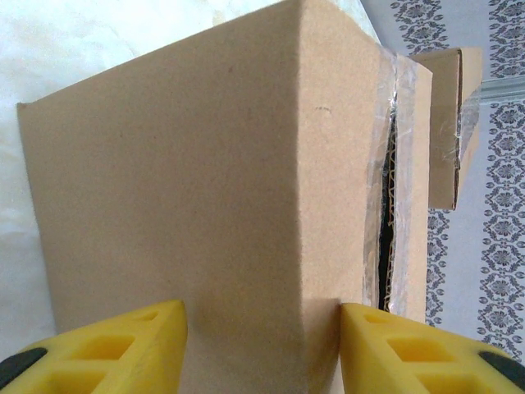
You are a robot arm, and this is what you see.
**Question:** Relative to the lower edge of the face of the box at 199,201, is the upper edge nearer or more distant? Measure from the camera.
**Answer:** Nearer.

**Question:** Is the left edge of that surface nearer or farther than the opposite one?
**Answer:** Farther.

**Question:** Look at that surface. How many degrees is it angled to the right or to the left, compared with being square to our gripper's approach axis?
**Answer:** Left by 37°.

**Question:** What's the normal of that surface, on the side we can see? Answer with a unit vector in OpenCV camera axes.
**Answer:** [-0.58, 0.15, -0.80]

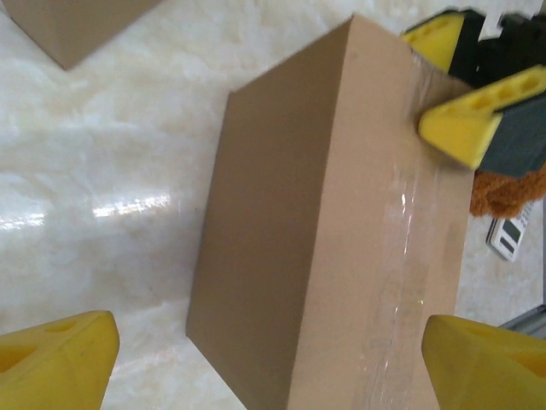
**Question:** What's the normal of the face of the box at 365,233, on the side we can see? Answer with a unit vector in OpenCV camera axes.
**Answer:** [0.48, 0.02, -0.88]

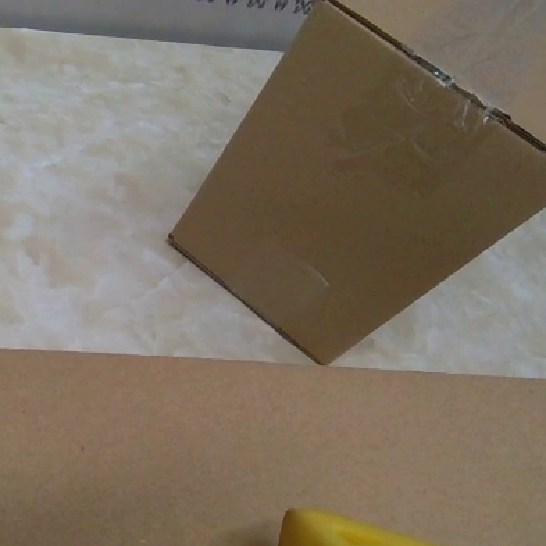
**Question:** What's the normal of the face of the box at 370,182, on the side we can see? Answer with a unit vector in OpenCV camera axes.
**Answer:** [-0.39, 0.49, -0.78]

